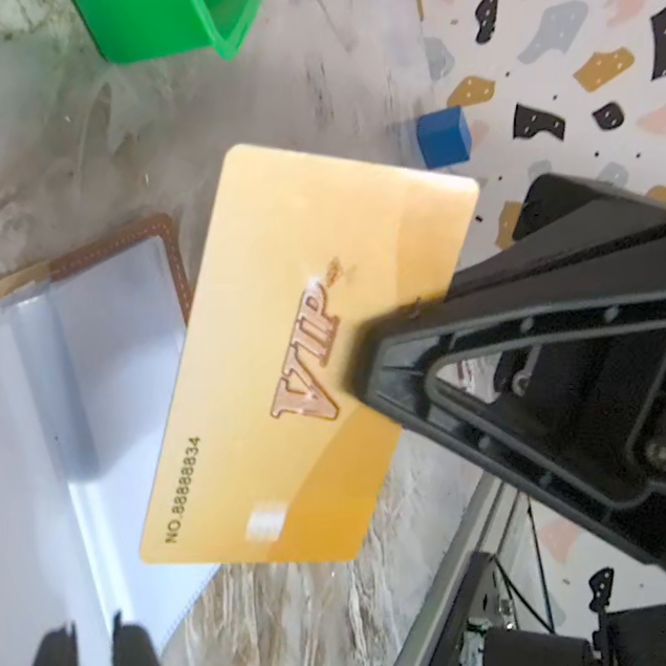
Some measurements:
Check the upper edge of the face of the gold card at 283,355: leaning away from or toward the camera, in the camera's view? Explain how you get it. Normal (right, down, forward): [0.49, 0.42, -0.76]
Result: toward
